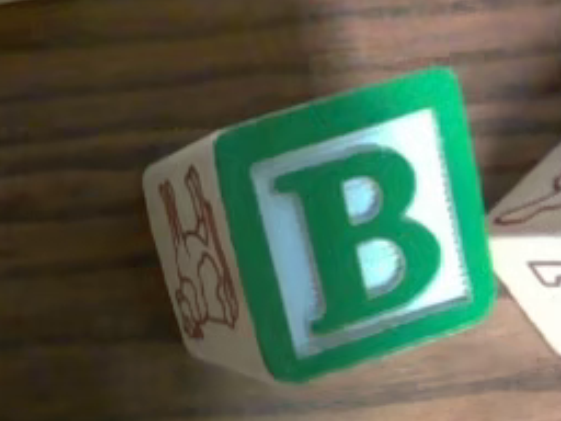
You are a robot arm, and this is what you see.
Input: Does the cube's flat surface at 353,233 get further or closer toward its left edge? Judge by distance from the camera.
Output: Closer.
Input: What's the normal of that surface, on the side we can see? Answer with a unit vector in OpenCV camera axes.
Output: [0.42, -0.06, -0.91]
